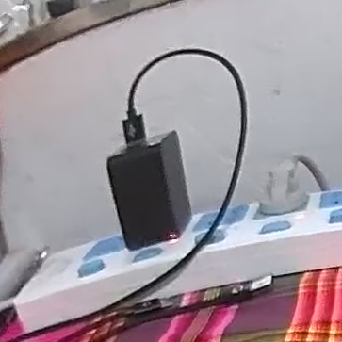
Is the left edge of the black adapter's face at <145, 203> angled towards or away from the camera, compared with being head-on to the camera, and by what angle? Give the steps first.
Normal (right, down, forward): [-0.18, 0.27, -0.95]
Result: away by 13°

